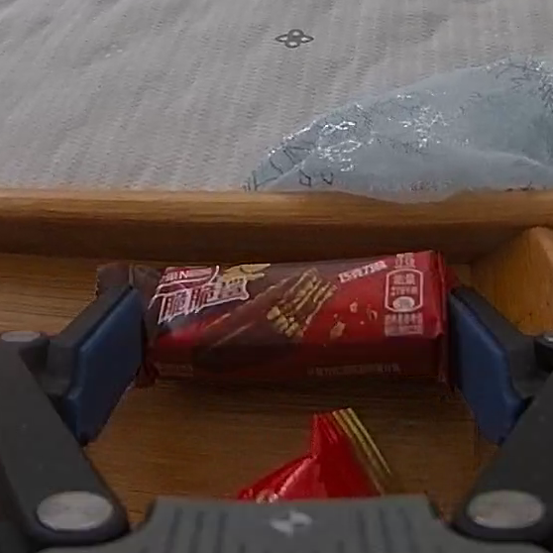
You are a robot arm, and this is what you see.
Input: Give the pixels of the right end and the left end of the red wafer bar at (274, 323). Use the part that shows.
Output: (448, 310) and (100, 329)
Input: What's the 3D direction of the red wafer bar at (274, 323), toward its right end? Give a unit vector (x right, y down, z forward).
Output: x=0.98, y=-0.07, z=-0.20
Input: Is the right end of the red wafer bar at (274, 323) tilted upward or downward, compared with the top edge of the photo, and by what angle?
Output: 3 degrees up.
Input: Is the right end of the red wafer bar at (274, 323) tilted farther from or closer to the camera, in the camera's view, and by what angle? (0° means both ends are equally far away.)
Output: 13 degrees closer.
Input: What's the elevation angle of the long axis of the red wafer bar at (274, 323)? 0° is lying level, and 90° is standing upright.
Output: 3 degrees.
